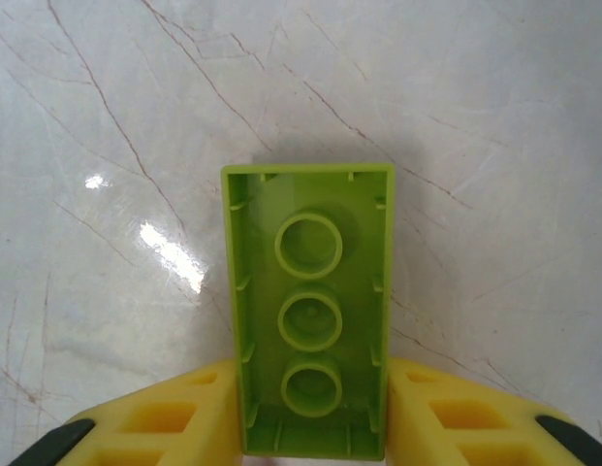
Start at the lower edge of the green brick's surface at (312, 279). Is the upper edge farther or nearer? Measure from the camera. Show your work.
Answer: Normal (right, down, forward): [-0.13, 0.22, -0.97]
Result: nearer
